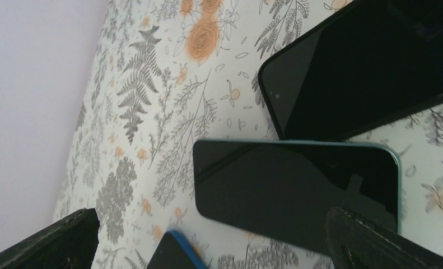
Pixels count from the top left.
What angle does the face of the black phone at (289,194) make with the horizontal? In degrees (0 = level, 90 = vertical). 4 degrees
